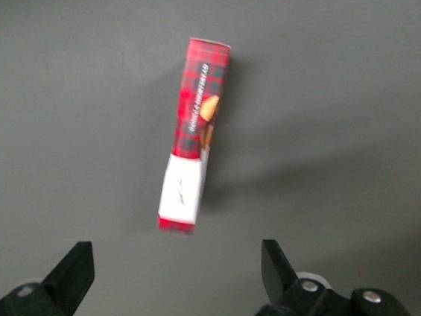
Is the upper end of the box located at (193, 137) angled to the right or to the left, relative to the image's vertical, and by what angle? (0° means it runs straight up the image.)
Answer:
right by 11 degrees
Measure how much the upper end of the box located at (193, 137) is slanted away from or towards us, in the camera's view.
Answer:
towards by 14 degrees
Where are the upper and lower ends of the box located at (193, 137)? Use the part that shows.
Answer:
(212, 41) and (173, 231)
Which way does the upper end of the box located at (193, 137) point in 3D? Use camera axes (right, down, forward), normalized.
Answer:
[0.21, -0.94, -0.27]
